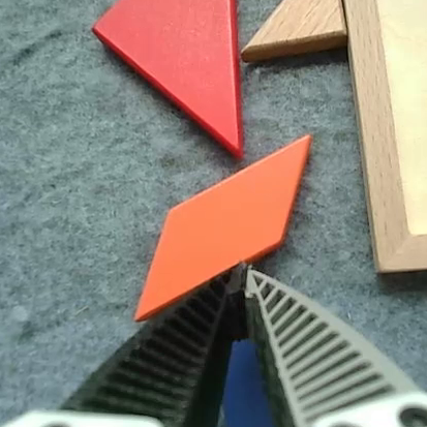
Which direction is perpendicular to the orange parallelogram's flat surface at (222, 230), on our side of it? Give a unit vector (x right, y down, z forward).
[-0.22, -0.21, -0.95]
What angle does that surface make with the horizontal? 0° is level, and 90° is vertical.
2°
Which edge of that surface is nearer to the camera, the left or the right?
the right edge
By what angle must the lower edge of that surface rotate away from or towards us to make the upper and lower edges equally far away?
turn it away from us by 11°
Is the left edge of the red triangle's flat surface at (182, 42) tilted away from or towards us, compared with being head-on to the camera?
away from us
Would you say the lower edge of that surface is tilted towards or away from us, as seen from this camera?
towards us
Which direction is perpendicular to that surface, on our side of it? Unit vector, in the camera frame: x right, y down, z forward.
[-0.21, -0.21, -0.95]
